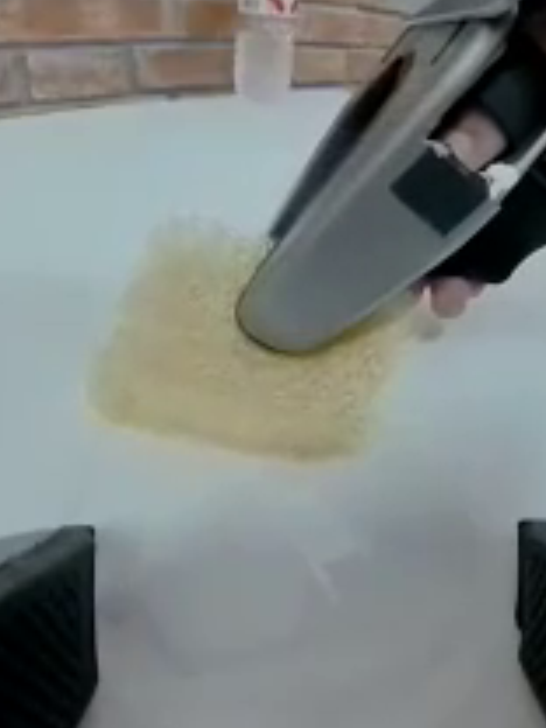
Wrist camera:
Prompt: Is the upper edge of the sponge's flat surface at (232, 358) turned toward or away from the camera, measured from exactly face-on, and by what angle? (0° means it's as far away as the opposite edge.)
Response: toward by 4 degrees

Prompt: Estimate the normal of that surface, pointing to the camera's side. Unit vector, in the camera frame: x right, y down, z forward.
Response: [0.03, 0.08, -1.00]

